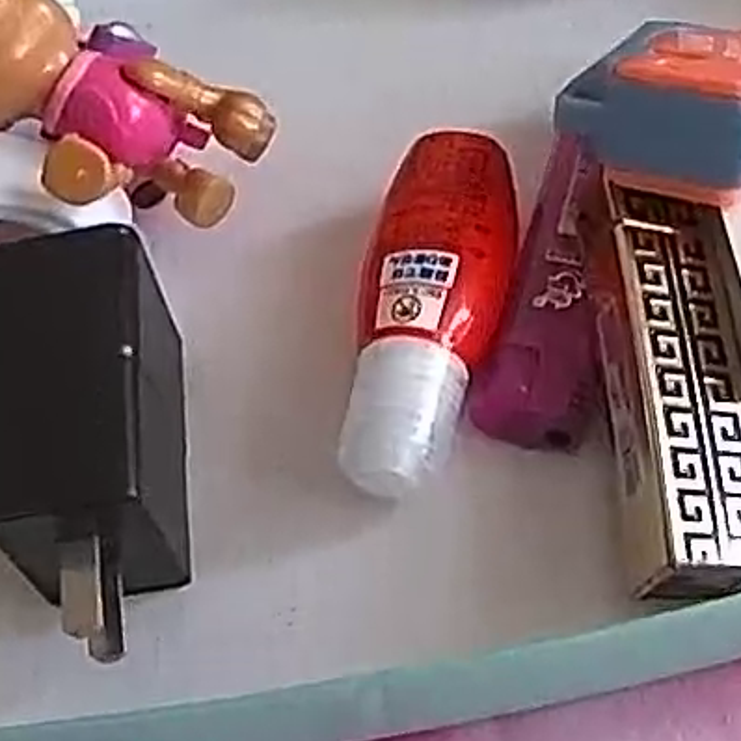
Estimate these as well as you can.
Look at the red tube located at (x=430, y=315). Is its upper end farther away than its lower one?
yes
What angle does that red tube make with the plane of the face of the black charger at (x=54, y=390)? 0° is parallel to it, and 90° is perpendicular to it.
3°
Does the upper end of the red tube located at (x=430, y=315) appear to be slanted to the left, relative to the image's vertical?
no
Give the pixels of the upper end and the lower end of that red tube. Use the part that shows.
(x=475, y=131) and (x=384, y=498)
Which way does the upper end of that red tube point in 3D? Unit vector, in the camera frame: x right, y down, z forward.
[0.23, -0.85, 0.48]
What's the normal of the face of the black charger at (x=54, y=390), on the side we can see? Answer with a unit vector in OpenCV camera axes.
[-0.08, -0.45, -0.89]
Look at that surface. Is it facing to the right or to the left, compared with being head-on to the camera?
left
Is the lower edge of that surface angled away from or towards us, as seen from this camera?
towards
